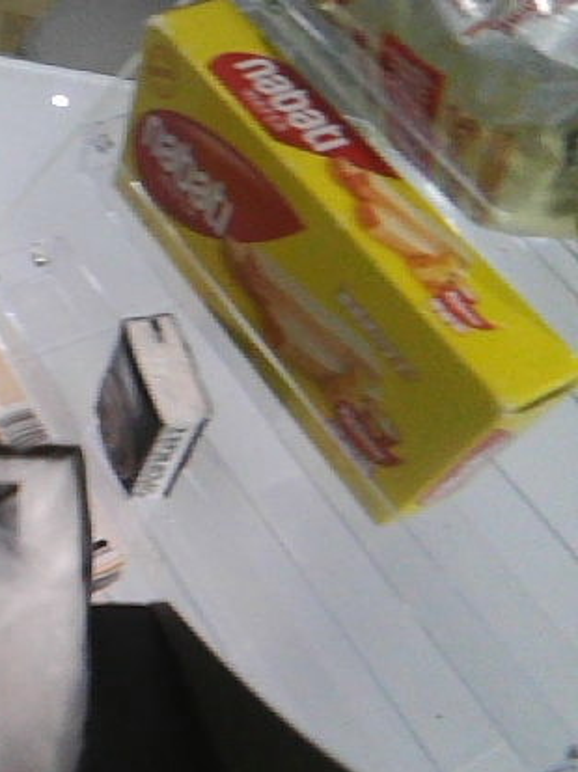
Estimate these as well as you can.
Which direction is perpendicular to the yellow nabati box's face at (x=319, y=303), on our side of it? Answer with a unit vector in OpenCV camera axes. (-0.74, 0.34, -0.58)
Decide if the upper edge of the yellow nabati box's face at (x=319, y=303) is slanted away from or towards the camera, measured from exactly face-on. towards
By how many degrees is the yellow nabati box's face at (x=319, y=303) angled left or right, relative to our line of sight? 49 deg left
